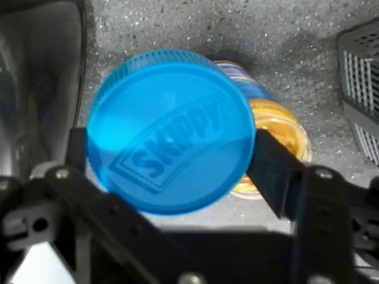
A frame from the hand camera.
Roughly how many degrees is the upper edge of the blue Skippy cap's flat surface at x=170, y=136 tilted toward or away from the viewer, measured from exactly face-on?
toward by 22°
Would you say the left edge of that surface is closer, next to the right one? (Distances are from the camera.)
yes
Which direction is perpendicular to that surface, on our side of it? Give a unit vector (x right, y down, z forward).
x=0.18, y=0.39, z=-0.90
